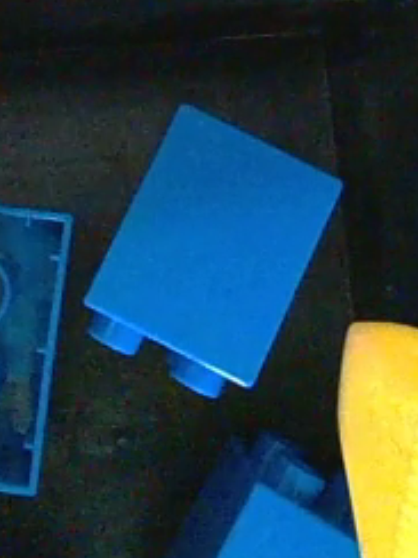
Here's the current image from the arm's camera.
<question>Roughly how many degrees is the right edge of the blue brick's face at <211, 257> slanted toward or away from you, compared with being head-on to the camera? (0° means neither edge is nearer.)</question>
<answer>7 degrees away from me</answer>
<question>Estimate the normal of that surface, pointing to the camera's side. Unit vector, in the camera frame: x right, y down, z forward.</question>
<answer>[0.12, 0.08, -0.99]</answer>
